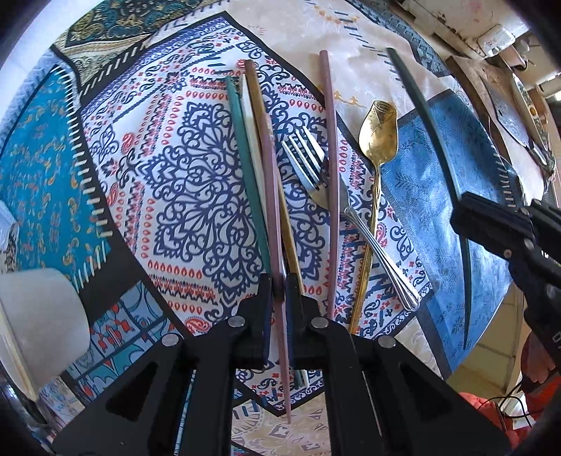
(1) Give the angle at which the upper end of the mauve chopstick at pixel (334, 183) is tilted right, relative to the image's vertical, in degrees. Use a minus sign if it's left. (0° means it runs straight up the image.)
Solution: -2
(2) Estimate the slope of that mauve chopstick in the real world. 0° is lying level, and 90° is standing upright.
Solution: 3 deg
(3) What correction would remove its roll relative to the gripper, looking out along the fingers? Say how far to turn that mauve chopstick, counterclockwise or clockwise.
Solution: 0 deg
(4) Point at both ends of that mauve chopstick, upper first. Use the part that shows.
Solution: (322, 50) and (330, 319)
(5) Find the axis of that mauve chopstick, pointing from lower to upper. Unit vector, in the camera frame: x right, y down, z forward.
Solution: (0.00, -1.00, -0.03)
